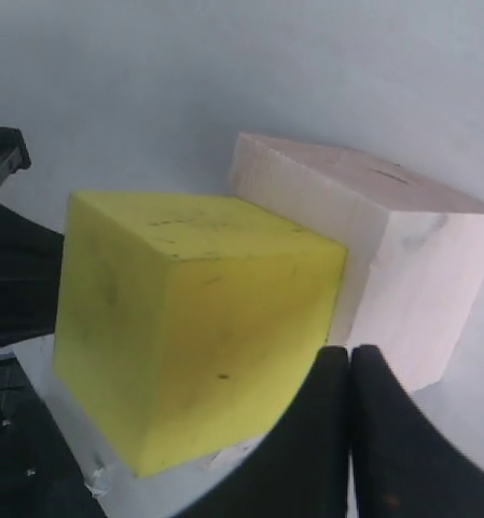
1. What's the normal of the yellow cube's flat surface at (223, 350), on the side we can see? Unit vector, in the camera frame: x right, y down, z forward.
(0.56, 0.40, -0.73)
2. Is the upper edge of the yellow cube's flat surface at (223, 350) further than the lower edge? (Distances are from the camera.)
Nope
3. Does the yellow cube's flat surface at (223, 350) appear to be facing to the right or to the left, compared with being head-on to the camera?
Right
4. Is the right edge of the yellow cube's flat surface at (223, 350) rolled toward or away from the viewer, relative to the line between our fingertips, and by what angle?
43 degrees away
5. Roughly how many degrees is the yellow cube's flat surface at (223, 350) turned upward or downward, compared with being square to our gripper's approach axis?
9 degrees down
